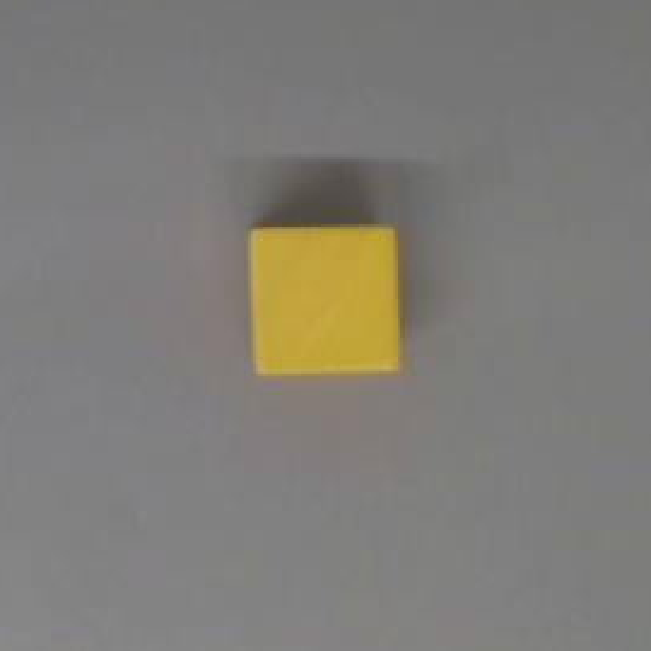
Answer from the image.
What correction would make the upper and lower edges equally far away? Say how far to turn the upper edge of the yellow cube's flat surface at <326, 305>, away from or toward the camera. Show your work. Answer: Normal (right, down, forward): [0.07, -0.03, -1.00]
Result: Turn it toward the camera by 2 deg.
